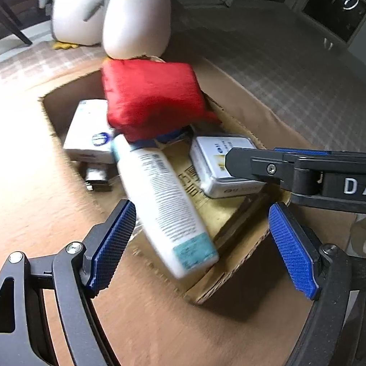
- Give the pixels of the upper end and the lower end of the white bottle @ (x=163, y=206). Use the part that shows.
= (x=127, y=132) and (x=203, y=276)
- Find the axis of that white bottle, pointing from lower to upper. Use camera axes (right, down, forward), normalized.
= x=-0.47, y=-0.79, z=0.39
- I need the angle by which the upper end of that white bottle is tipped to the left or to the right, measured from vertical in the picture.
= Left by 28 deg.
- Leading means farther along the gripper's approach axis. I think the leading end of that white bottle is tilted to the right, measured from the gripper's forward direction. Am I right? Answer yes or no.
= No.
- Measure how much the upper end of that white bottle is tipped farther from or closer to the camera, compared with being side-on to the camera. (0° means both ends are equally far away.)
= Farther by 24 deg.
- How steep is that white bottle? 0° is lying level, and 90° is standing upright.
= 5 deg.
